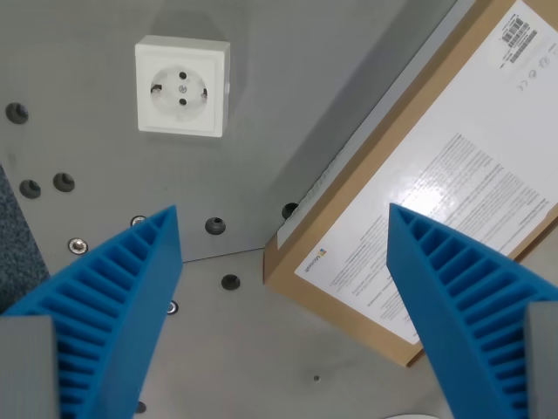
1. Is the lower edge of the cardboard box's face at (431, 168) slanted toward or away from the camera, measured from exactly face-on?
Away
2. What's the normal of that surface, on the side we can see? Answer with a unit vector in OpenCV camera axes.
[0.00, 0.40, -0.91]
